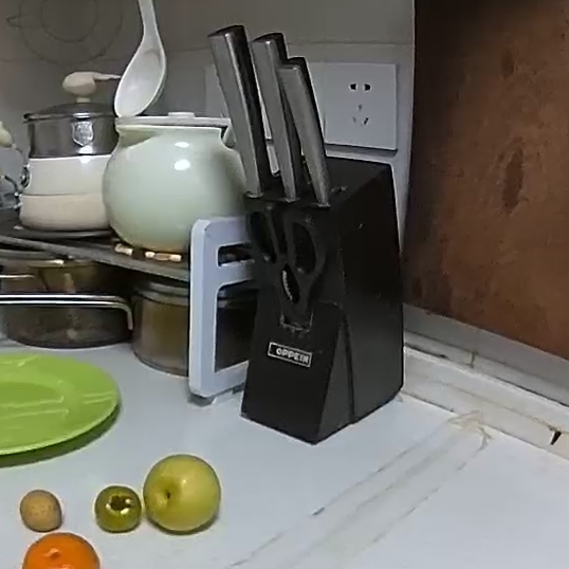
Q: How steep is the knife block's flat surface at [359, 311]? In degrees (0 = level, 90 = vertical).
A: 90 deg
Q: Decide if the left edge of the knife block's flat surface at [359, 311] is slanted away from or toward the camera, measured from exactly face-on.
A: toward
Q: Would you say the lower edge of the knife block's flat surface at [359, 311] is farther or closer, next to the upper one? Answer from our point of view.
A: farther
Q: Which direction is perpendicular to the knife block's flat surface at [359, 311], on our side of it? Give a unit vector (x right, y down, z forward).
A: [0.82, 0.19, -0.55]
